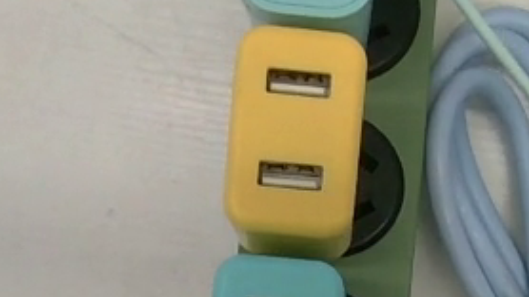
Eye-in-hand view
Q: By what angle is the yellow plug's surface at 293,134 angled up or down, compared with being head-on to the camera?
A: Up by 15 degrees
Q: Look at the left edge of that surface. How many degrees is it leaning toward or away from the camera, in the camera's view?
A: Away from the camera by 6 degrees
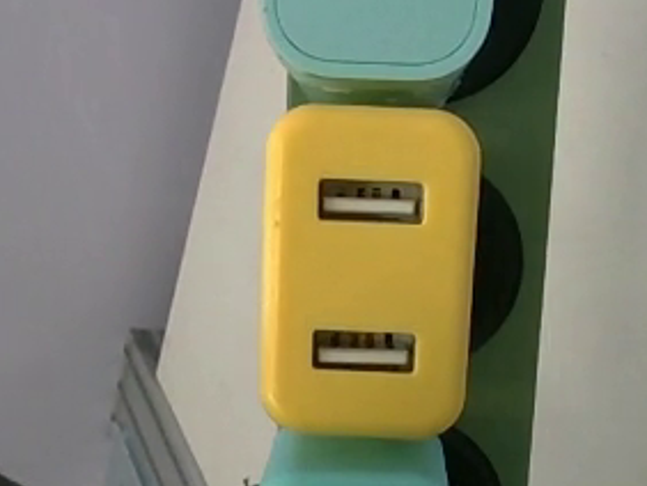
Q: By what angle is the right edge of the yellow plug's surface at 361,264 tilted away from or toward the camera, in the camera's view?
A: Toward the camera by 2 degrees
